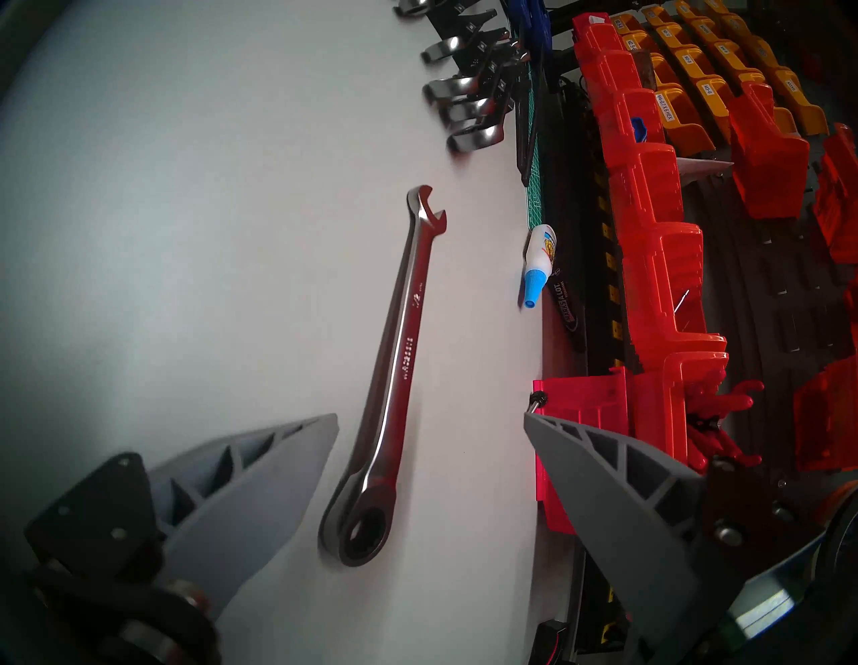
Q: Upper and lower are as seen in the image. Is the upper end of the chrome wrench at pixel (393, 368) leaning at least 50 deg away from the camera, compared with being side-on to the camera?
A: no
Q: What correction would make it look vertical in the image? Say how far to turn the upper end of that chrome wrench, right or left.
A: turn it left by 12 deg
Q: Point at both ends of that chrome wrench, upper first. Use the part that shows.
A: (431, 186) and (354, 566)
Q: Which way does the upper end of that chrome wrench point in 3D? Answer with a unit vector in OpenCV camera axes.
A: x=0.15, y=-0.89, z=0.43
